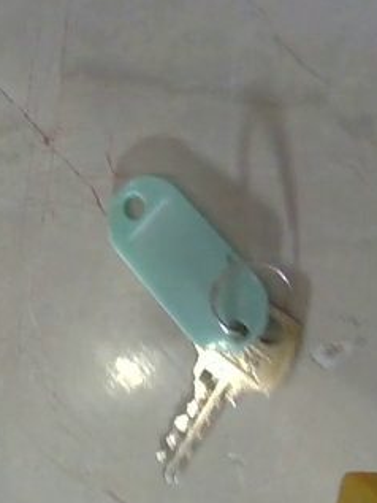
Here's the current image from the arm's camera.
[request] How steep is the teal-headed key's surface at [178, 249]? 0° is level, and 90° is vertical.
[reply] 5°
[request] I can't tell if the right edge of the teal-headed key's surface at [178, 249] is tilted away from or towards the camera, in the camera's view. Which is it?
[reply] towards
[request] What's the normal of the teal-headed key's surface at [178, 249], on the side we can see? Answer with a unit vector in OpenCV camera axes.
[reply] [-0.44, 0.02, -0.90]
